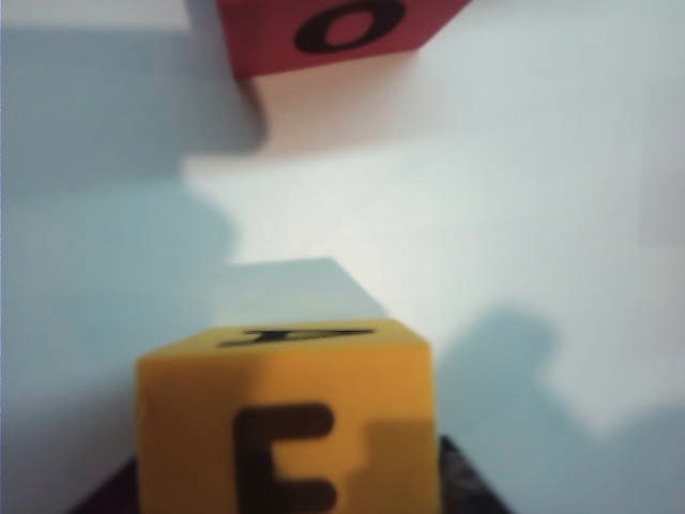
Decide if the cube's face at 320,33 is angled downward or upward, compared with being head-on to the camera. down
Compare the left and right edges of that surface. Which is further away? right
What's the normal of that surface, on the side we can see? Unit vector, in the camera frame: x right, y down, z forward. [0.20, 0.97, 0.15]
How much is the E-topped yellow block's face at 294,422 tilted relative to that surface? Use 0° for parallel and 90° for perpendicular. 82°
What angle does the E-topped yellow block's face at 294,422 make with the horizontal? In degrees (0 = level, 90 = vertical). 11°
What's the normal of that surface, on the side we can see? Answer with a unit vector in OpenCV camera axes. [0.02, 0.00, -1.00]
